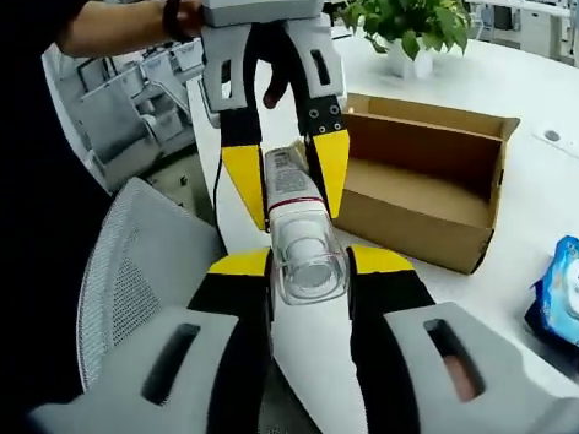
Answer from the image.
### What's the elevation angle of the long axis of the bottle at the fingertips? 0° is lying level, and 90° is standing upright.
3 deg

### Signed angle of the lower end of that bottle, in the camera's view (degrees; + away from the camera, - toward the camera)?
-50

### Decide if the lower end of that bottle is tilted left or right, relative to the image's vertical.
Right

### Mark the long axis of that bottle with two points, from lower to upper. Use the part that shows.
column 320, row 301 and column 280, row 148

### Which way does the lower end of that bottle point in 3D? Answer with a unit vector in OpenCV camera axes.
(0.14, 0.68, -0.72)

